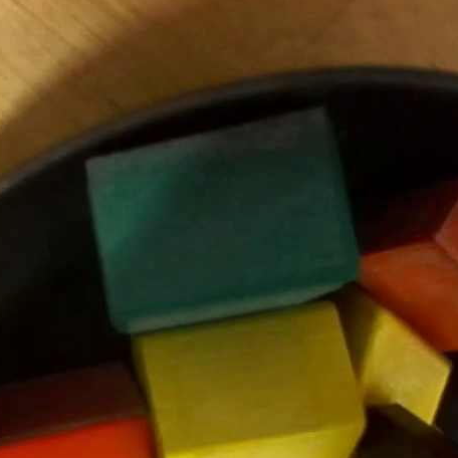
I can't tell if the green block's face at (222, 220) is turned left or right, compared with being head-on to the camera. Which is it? Right
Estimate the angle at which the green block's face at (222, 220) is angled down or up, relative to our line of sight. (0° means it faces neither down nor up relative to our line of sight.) Up by 2 degrees
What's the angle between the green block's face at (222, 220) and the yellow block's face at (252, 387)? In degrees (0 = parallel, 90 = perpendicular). 14 degrees
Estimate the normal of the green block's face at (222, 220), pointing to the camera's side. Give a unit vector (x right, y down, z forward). (0.16, -0.02, -0.99)
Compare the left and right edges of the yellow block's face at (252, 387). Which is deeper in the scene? The right edge
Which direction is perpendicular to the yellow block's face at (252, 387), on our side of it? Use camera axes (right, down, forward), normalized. (0.17, -0.26, -0.95)
